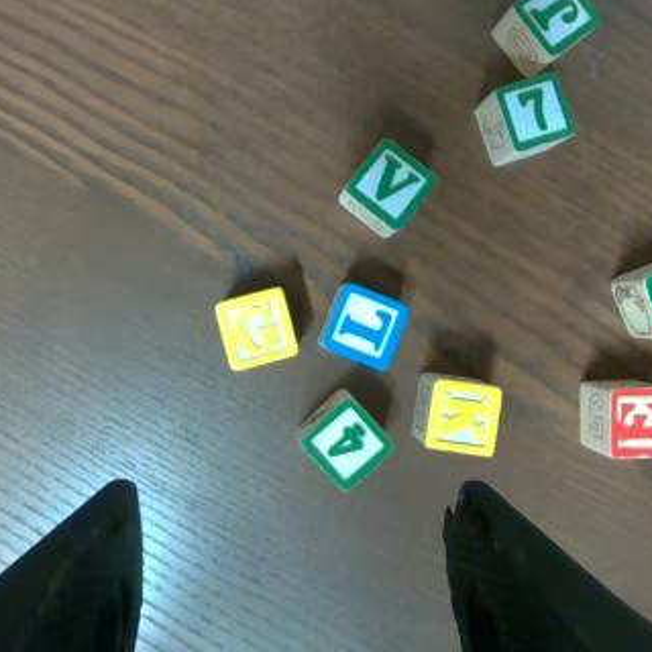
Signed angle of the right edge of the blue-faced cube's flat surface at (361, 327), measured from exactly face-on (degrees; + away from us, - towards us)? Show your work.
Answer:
Normal (right, down, forward): [0.08, 0.04, -1.00]
Result: 7
